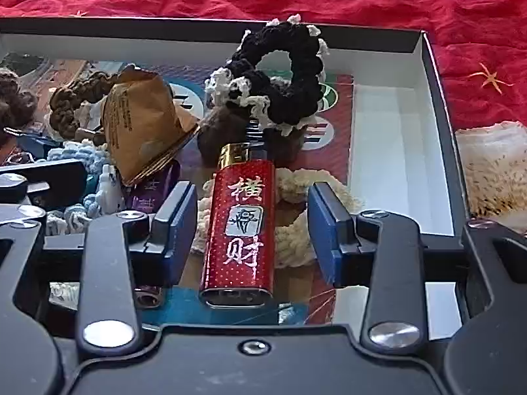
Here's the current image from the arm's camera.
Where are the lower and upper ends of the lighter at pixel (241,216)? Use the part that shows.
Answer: (237,308) and (245,123)
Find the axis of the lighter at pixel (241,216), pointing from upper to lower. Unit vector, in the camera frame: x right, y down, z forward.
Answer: [0.00, 0.68, -0.73]
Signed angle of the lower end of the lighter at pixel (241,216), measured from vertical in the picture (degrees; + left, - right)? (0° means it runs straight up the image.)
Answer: 3
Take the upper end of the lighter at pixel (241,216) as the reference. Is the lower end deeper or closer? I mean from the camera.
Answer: closer
